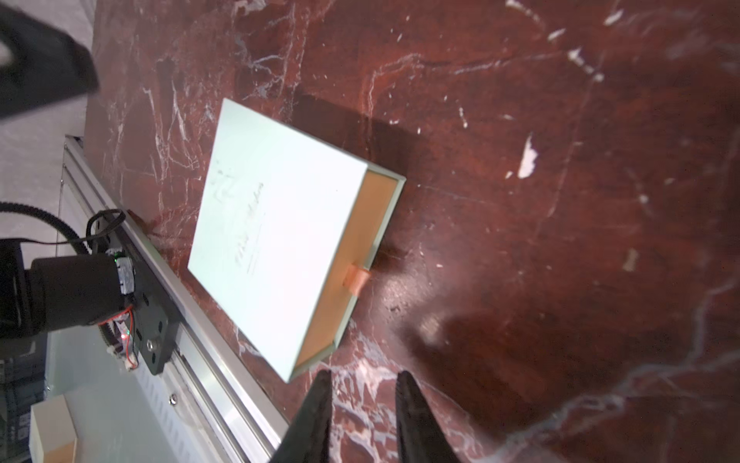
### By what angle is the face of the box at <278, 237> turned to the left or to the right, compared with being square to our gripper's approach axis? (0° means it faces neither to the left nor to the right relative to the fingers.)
33 degrees left

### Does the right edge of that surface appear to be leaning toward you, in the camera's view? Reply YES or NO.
YES

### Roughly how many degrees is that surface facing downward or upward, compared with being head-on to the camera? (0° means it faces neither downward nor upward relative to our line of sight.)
4 degrees down

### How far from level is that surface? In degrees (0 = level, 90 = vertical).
1 degree

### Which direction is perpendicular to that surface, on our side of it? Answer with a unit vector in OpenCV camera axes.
(-0.48, 0.03, -0.88)

